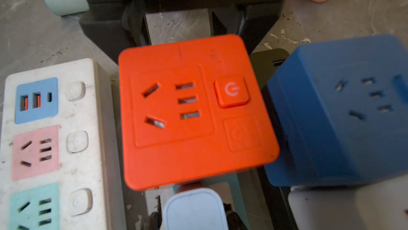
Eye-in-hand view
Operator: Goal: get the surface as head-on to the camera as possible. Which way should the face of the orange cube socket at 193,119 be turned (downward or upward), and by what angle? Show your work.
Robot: Normal (right, down, forward): x=0.10, y=-0.38, z=-0.92
Result: Turn it 21 degrees downward
